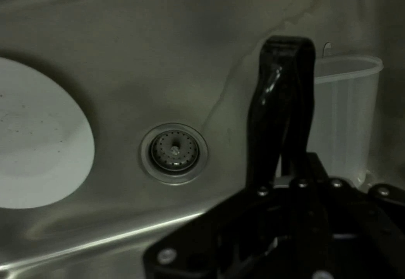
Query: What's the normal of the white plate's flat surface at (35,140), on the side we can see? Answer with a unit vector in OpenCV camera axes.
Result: x=0.03, y=0.41, z=-0.91
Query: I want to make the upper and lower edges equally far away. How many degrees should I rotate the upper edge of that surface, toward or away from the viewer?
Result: turn it away from the viewer by 27 degrees
